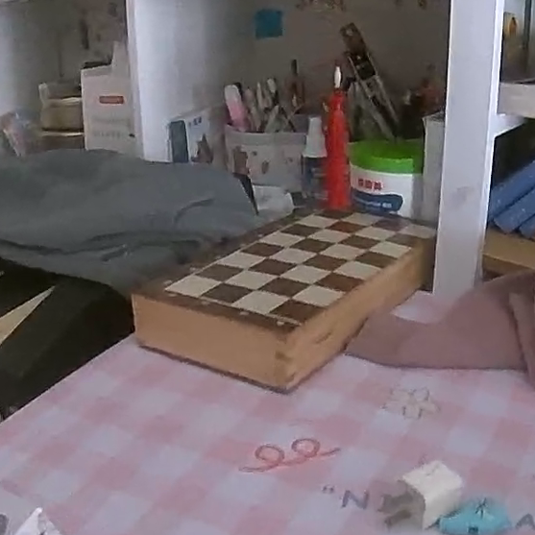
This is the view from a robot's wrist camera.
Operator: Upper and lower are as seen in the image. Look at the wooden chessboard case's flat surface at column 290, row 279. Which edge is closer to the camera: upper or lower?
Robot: Lower
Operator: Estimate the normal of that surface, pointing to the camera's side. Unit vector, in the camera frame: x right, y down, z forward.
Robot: (-0.02, -0.93, -0.38)
